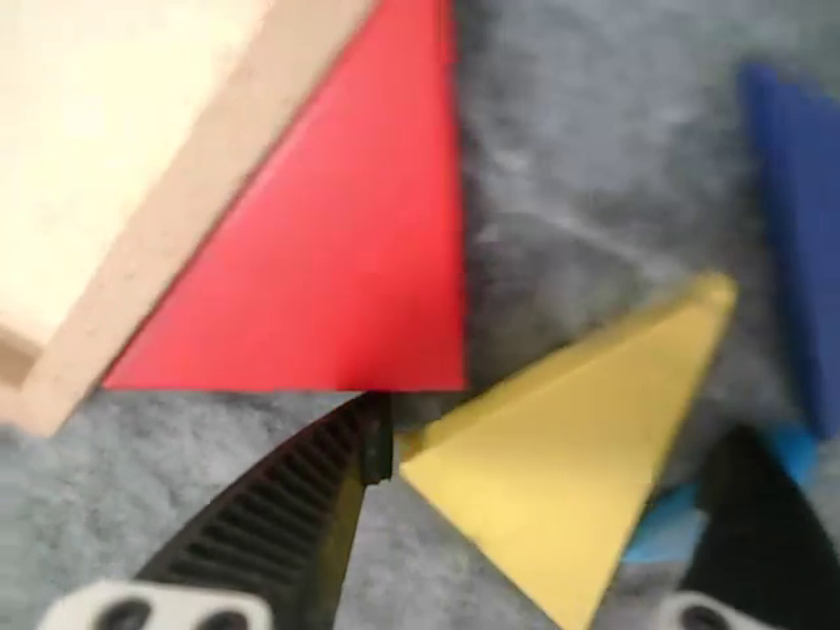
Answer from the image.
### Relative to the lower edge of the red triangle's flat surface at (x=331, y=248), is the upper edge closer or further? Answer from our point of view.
Closer

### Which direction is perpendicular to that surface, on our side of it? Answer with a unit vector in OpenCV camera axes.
(-0.06, 0.51, -0.86)

